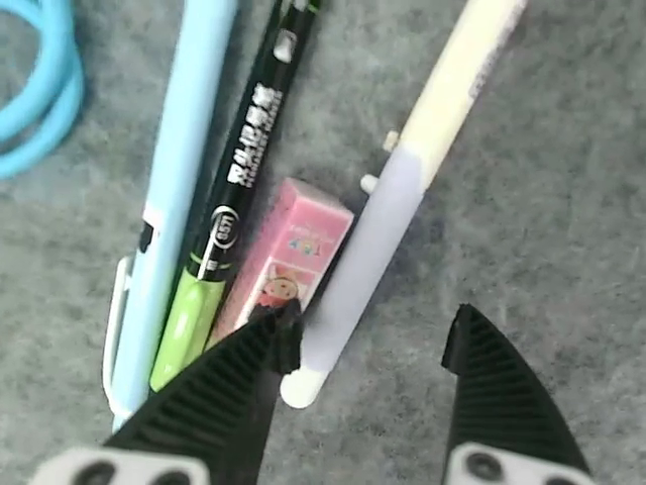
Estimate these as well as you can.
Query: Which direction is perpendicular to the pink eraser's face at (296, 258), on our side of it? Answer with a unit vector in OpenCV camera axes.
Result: [0.10, 0.38, -0.92]
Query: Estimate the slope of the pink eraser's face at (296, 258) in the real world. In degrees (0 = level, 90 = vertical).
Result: 7 degrees.
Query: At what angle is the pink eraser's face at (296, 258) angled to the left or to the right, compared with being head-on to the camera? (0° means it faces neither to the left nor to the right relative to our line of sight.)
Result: 3 degrees right.
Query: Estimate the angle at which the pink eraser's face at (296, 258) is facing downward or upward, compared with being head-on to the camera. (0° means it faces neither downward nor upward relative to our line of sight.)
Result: 24 degrees down.
